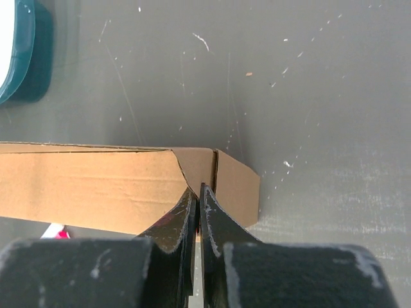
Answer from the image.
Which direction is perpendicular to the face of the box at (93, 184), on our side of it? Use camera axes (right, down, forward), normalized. x=-0.33, y=-0.14, z=-0.93
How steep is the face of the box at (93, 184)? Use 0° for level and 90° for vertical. 4 degrees.
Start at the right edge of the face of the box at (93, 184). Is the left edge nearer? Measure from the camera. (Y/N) N
